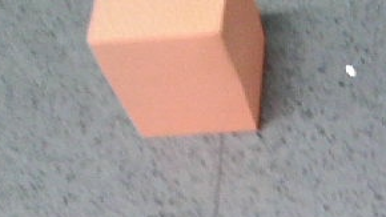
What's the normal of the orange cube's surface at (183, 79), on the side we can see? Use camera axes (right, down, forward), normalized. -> (-0.12, 0.75, -0.65)
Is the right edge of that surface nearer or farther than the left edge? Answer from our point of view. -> nearer
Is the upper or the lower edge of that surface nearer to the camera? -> upper
